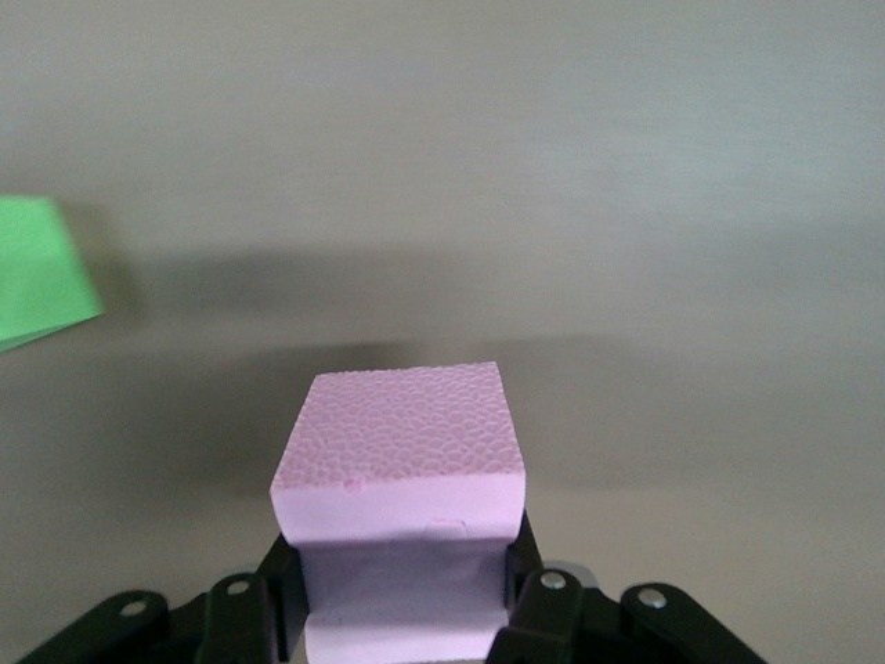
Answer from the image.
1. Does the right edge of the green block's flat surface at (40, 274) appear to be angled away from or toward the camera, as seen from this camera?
Away from the camera.
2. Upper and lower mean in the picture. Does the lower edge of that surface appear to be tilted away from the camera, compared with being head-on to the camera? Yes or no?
No.
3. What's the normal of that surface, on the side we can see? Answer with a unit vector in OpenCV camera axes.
(0.95, -0.26, -0.15)
